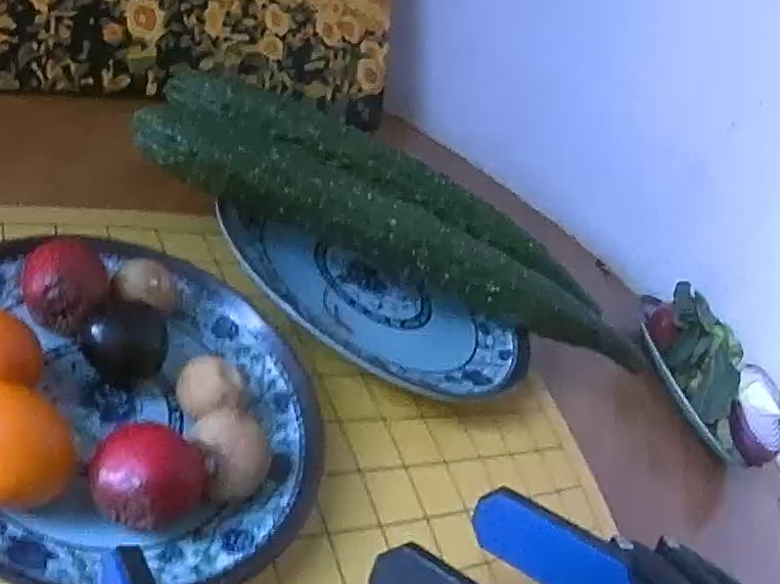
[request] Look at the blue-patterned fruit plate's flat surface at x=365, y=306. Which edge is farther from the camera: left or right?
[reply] Right.
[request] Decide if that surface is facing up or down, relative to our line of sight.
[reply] Up.
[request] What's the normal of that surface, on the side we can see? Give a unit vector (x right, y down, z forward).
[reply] [0.47, -0.74, -0.47]
